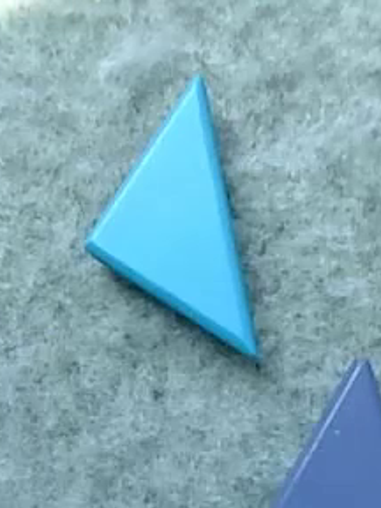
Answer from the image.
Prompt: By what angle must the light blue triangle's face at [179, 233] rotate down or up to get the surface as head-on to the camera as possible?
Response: turn it 17 degrees down

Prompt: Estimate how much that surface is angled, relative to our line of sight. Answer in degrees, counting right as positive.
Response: -12

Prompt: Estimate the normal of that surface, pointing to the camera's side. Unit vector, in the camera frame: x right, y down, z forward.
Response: x=-0.18, y=-0.27, z=-0.95

